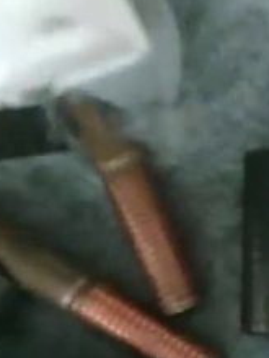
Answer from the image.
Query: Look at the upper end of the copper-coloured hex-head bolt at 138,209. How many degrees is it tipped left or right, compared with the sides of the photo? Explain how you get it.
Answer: Ends: upper 87,98; lower 186,310
Result: left by 25 degrees
